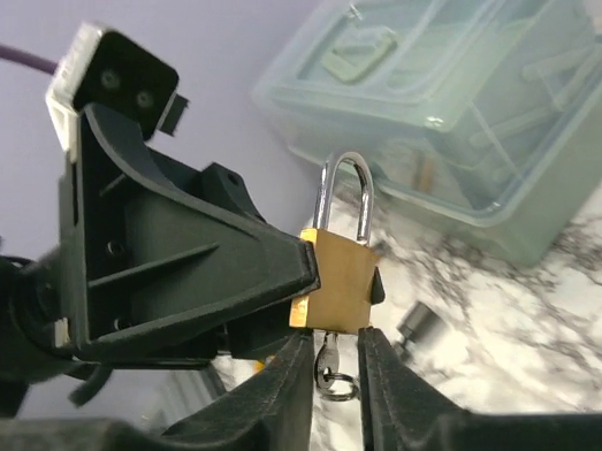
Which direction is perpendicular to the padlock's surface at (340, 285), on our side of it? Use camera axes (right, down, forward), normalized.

[0.74, -0.07, -0.67]

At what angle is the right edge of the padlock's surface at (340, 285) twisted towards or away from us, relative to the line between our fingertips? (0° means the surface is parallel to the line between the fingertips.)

Away by 55 degrees.

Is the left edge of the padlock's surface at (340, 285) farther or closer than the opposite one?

Closer.

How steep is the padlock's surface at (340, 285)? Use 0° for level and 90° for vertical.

83 degrees.

